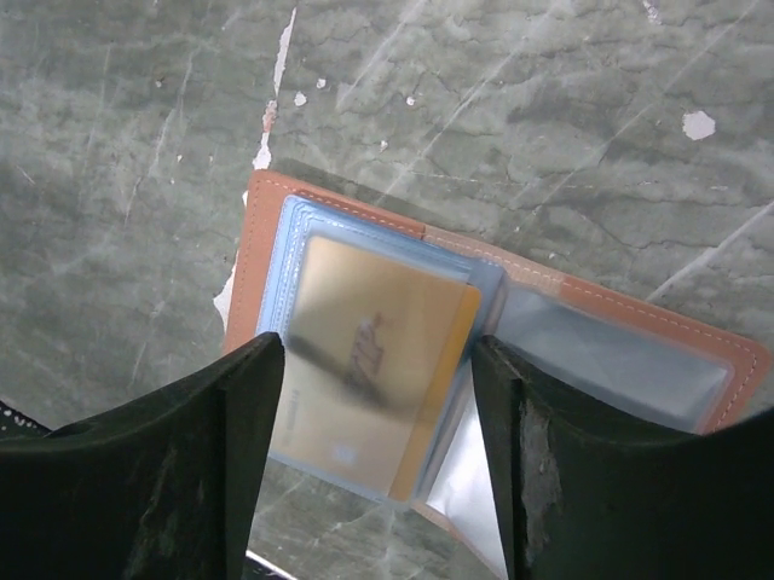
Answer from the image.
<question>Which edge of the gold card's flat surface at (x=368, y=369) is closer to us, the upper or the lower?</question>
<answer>the upper edge</answer>
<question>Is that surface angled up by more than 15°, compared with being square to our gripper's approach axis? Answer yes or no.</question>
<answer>yes</answer>
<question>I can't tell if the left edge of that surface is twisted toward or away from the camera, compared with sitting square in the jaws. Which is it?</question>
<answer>away from the camera</answer>
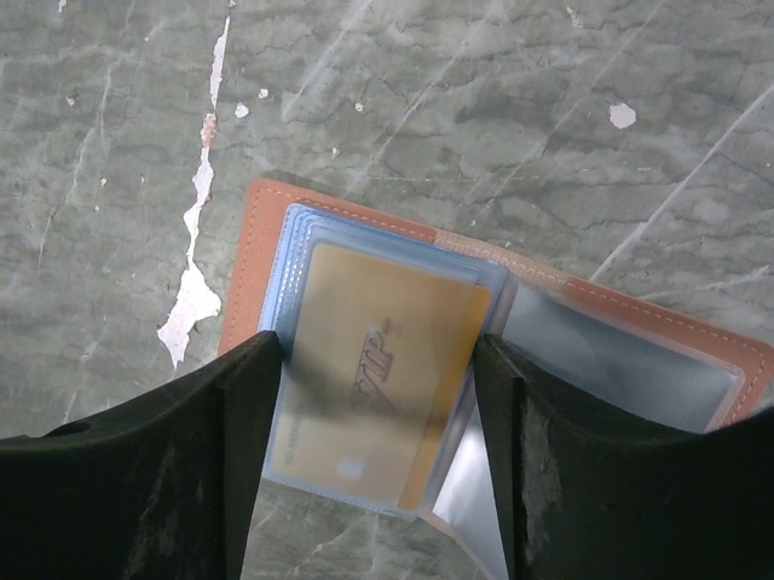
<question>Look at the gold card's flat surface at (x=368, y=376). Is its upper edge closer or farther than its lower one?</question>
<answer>closer</answer>
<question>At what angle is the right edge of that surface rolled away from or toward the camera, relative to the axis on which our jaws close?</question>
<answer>toward the camera by 7°</answer>
